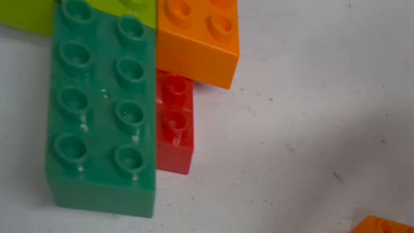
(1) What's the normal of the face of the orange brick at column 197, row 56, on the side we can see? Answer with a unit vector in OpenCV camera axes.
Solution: [0.00, 0.74, -0.67]
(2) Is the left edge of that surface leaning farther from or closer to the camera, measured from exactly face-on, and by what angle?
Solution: 1 degree farther from the camera.
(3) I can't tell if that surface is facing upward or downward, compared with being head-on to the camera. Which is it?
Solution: Downward.
